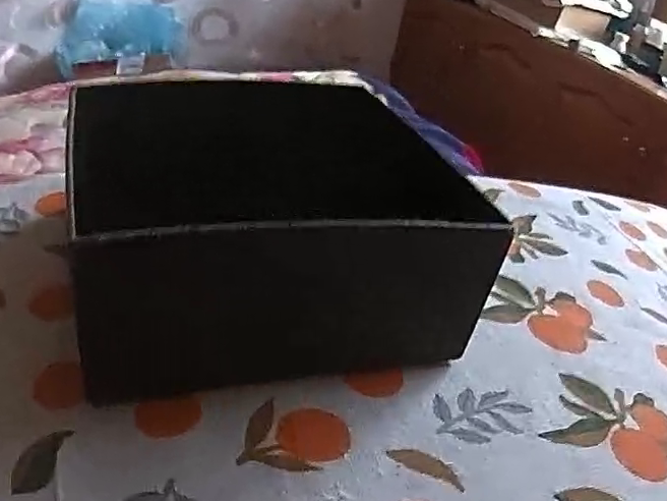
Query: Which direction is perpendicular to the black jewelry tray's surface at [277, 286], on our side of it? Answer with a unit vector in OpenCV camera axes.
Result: (0.33, 0.55, -0.77)
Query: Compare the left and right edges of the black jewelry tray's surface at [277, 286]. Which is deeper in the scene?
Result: Right.
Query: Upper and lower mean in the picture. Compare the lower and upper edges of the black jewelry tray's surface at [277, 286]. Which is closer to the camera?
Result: Upper.
